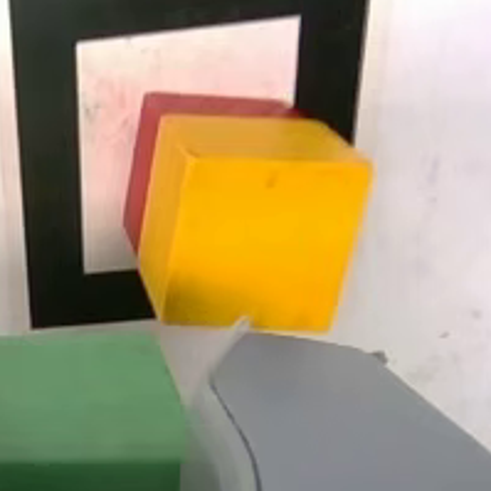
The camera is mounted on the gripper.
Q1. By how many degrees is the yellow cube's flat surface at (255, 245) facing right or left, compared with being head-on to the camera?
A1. 14 degrees right

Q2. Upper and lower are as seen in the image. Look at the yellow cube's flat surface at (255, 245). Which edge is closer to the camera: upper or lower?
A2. the upper edge

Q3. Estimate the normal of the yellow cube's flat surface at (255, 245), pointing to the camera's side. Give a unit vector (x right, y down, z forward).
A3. [0.21, 0.35, -0.91]

